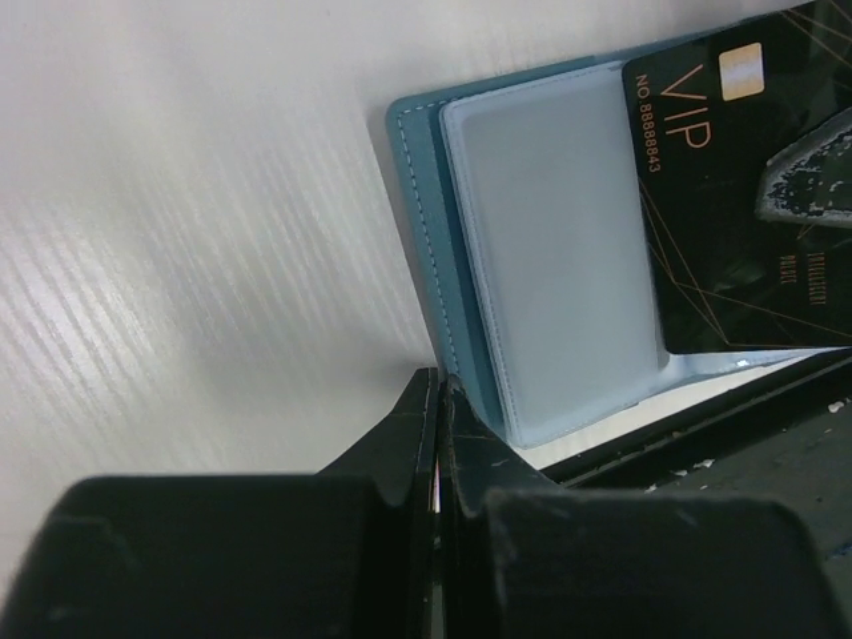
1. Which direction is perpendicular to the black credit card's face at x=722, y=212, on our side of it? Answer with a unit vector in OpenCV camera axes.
x=-0.63, y=0.38, z=-0.67
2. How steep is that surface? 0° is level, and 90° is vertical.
53 degrees
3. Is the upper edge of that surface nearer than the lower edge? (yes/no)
yes
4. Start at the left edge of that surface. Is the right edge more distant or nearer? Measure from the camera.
nearer
